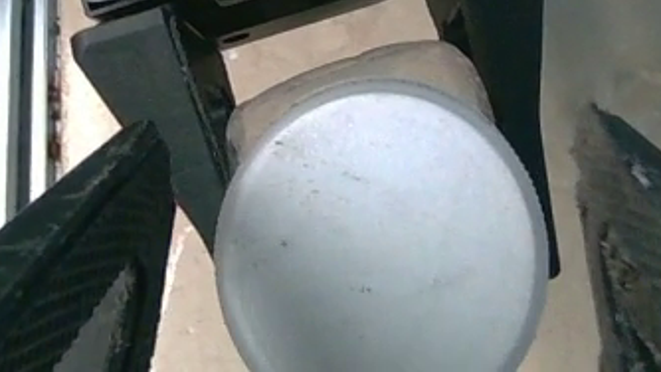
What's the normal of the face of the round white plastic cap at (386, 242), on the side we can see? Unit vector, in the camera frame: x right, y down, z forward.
(-0.07, 0.05, -1.00)
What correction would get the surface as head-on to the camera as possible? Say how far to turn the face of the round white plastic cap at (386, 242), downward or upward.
Turn it 6° up
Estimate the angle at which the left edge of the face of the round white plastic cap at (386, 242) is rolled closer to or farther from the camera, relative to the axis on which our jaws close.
1° farther
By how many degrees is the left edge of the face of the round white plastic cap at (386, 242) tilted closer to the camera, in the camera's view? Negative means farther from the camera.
0
